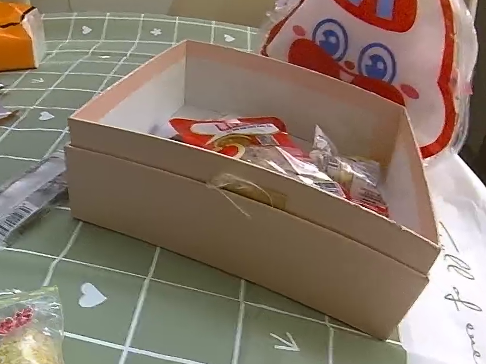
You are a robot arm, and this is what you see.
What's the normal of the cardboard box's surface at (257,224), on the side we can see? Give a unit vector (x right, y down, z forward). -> x=-0.23, y=0.43, z=-0.87
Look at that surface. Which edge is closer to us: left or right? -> Right
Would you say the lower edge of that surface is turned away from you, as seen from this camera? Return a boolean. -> True
